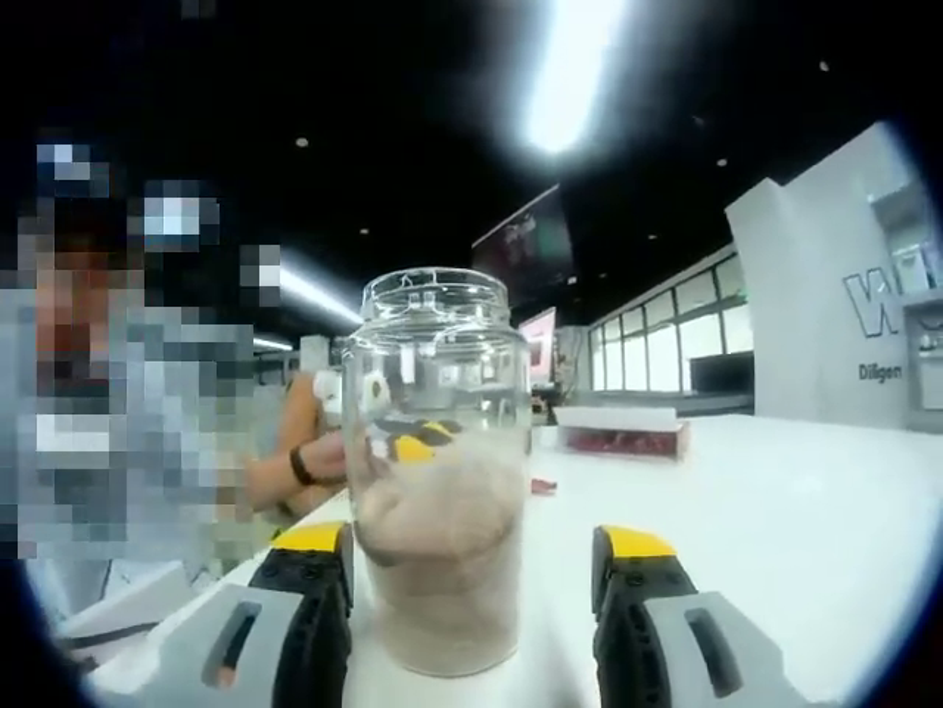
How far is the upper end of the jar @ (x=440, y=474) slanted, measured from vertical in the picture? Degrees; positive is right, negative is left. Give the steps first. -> Ends: upper (x=443, y=267); lower (x=448, y=676)
Result: -1
